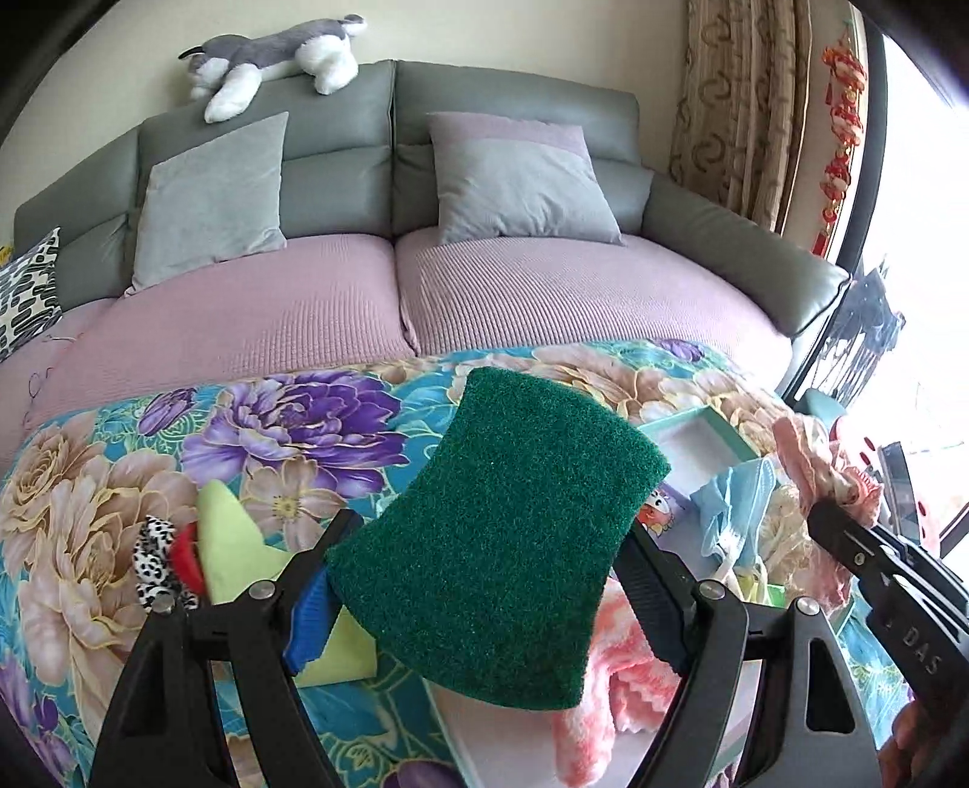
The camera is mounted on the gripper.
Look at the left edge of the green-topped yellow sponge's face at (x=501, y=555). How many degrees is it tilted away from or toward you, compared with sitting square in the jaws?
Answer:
5 degrees away from me.
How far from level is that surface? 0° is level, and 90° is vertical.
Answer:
14 degrees.
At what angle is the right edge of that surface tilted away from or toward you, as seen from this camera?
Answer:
1 degree toward me.
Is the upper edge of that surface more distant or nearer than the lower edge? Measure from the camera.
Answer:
More distant.
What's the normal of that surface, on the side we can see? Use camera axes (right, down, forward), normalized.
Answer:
(-0.06, -0.61, -0.79)
